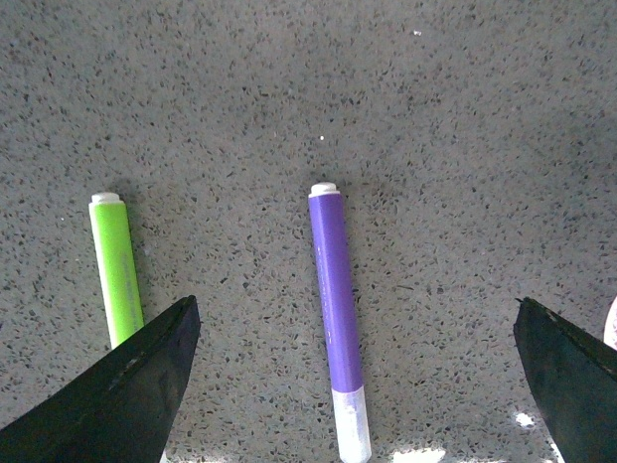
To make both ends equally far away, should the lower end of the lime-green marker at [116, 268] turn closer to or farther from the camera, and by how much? Turn it closer to the camera by 1 deg
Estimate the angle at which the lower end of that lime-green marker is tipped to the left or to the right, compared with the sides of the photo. To the right by 8 deg
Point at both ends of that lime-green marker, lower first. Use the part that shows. [127, 345] and [106, 192]
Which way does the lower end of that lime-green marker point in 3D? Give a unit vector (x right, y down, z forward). x=0.13, y=0.99, z=0.00
